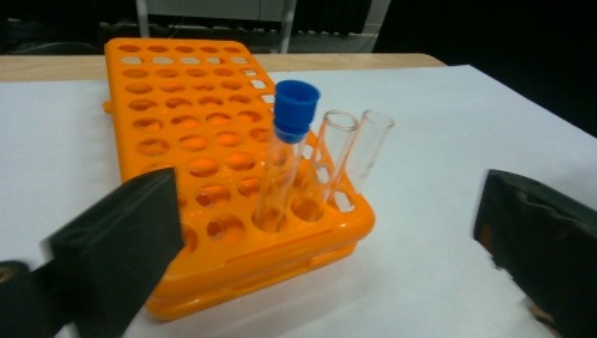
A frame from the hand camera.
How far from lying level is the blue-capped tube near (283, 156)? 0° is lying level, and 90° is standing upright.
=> 87°
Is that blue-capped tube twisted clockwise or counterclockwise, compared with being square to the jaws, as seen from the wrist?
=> Clockwise
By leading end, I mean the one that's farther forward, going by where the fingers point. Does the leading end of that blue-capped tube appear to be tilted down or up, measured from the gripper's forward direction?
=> Down
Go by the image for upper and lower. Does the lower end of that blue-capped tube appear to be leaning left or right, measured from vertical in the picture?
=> Left
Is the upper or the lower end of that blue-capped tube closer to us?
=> The upper end
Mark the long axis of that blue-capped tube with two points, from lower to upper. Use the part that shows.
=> (265, 230) and (301, 81)
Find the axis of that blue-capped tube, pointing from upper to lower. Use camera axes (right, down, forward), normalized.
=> [-0.21, 0.69, 0.69]
